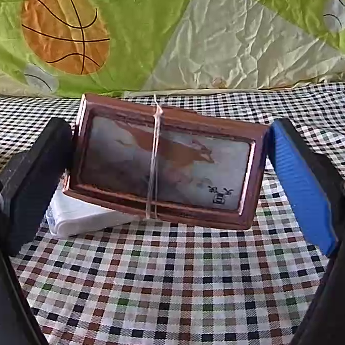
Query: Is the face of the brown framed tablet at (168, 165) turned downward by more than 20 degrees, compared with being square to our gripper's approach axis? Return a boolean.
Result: False
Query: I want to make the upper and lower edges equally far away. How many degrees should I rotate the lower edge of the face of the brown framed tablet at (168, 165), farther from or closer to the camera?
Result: Turn it closer to the camera by 5 degrees.
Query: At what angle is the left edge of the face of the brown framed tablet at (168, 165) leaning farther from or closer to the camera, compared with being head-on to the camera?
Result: Farther from the camera by 1 degree.
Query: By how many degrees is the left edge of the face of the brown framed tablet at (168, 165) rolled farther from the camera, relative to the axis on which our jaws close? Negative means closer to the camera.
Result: 1
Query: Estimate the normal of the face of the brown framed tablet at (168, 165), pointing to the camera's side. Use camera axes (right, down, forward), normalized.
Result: [0.00, 0.12, -0.99]
